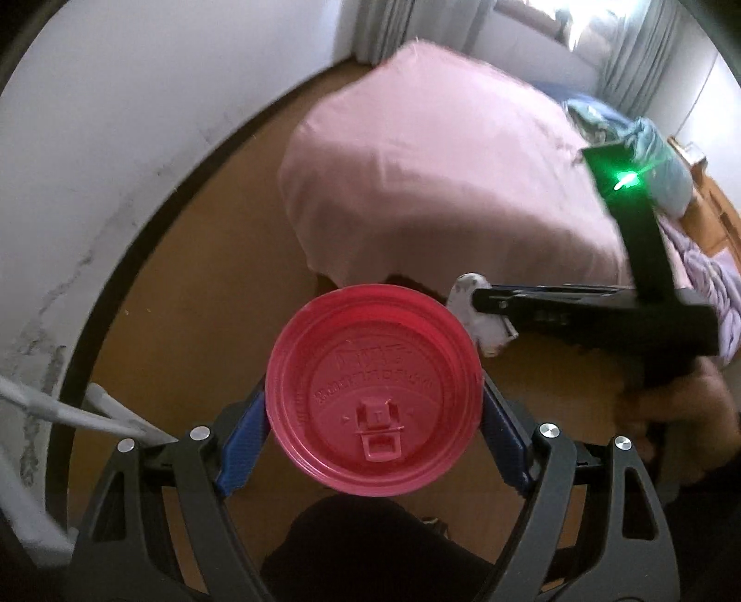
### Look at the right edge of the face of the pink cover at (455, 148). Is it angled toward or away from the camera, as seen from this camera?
away from the camera

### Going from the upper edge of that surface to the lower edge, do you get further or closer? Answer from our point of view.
closer

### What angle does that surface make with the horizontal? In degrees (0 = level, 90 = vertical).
3°

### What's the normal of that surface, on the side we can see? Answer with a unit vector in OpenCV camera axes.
x=0.22, y=-0.46, z=-0.86

